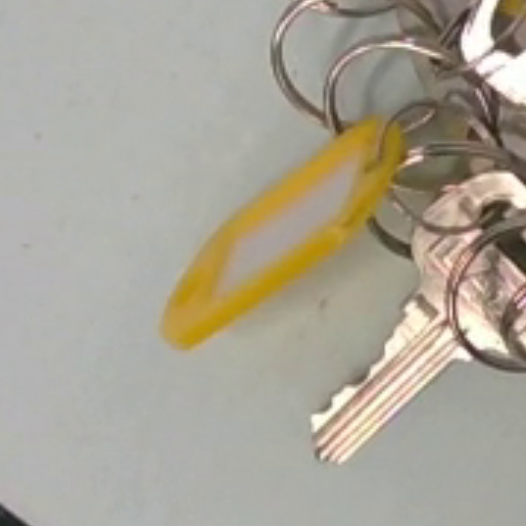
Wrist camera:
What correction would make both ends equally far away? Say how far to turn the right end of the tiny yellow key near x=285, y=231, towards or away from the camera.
turn it away from the camera by 39°
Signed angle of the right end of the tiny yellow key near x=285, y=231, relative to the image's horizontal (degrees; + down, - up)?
-39
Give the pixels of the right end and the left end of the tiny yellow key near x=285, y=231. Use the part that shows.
x=403, y=136 and x=159, y=333
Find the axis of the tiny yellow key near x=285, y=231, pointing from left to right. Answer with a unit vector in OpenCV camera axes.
[0.57, -0.51, -0.64]
